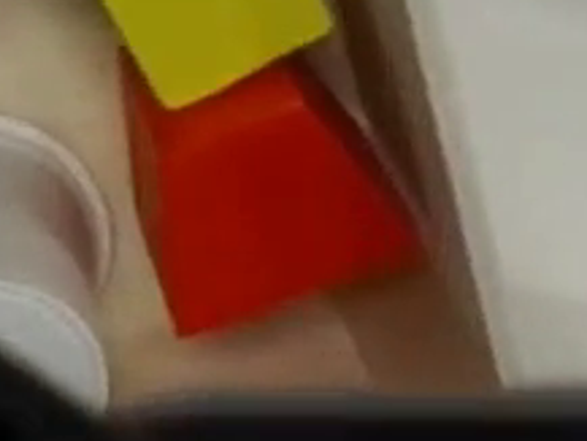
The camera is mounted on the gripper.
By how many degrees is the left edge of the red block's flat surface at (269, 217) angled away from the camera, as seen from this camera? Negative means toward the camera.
-16
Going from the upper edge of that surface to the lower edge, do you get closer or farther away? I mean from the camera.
Farther away.
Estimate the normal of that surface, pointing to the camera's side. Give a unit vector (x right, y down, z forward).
x=0.23, y=0.57, z=-0.79
